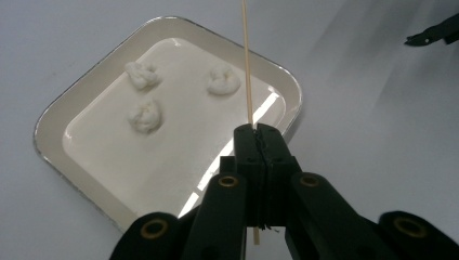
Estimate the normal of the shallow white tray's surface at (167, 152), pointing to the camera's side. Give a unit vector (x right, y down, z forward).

x=-0.04, y=-0.41, z=-0.91

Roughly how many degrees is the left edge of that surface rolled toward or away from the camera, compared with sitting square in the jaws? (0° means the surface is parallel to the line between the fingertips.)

2 degrees away.

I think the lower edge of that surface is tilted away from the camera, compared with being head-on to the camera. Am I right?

No.

